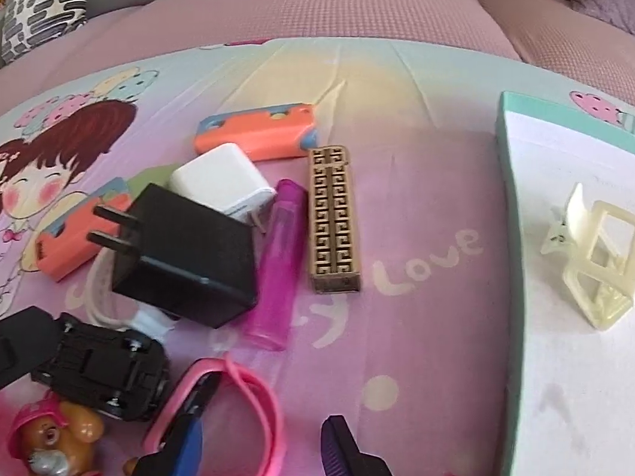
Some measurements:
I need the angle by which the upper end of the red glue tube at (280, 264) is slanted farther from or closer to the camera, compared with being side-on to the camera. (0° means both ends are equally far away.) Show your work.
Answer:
Ends: upper (295, 180); lower (265, 349)
Axis, lower to upper (right, down, forward): (0.11, -0.82, 0.56)
Result: farther from the camera by 31 deg
